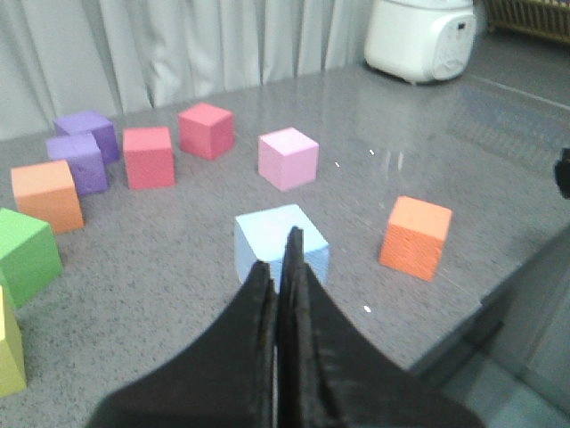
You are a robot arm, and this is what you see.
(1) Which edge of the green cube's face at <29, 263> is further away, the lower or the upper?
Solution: Lower.
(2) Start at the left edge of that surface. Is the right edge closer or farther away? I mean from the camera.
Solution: Farther away.
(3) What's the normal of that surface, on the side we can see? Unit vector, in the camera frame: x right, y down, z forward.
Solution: (0.94, 0.24, -0.25)
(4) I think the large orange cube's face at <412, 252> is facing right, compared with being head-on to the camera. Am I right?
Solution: No.
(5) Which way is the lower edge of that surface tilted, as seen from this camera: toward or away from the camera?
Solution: Away.
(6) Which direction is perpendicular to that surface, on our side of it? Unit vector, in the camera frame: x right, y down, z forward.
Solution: (-0.44, 0.49, -0.75)
